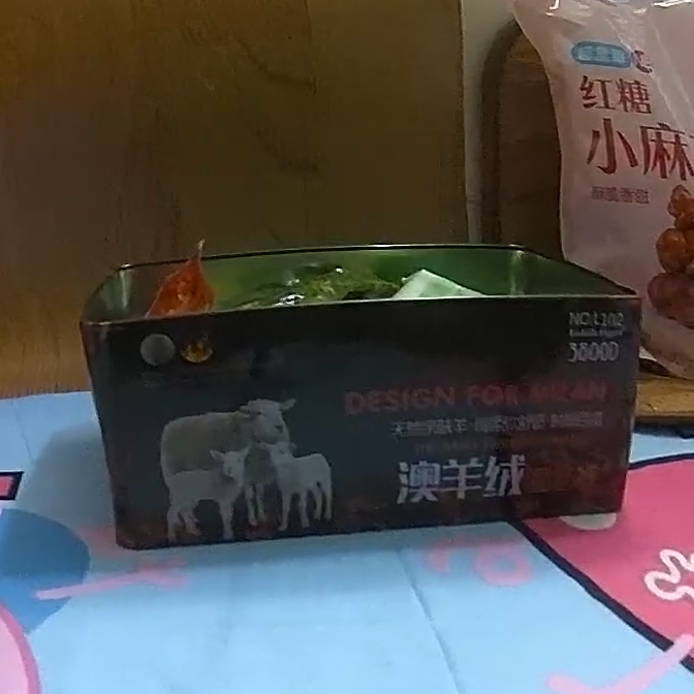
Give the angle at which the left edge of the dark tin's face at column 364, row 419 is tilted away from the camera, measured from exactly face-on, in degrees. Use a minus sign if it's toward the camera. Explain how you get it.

Normal (right, down, forward): [0.19, 0.25, -0.95]
Result: -12

